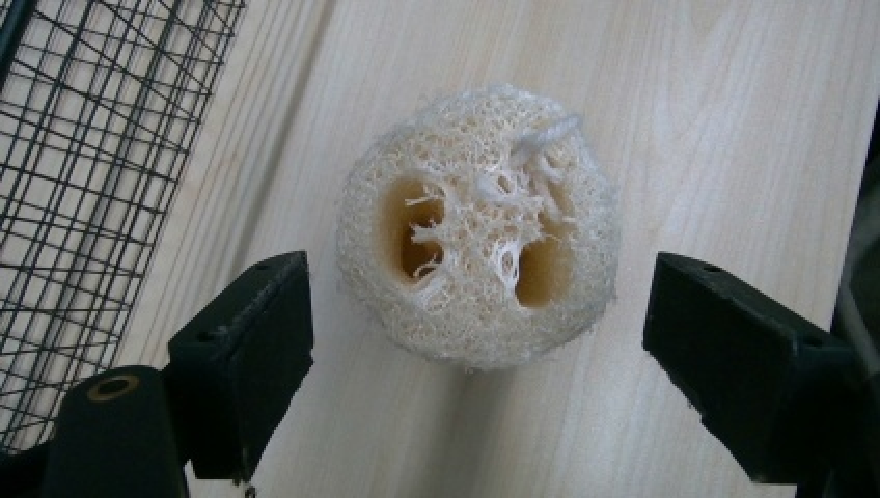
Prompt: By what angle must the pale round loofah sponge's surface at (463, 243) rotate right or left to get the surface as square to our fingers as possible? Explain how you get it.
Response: Normal (right, down, forward): (-0.16, 0.09, -0.98)
Fingers: (0.00, -0.30, 0.95)
Result: Turn it right by 10 deg

